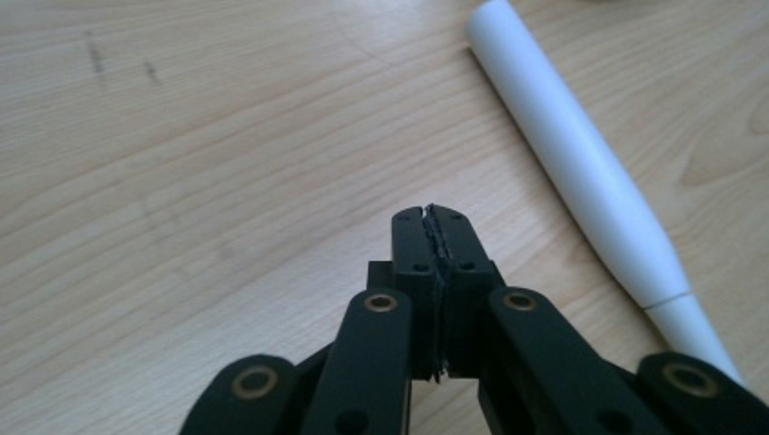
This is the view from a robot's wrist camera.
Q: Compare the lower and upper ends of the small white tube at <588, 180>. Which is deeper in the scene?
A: The upper end
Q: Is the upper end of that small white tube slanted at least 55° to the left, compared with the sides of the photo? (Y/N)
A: N
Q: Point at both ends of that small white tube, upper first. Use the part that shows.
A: <476, 10> and <723, 385>
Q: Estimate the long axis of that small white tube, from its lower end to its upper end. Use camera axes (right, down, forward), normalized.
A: x=-0.37, y=-0.86, z=0.35
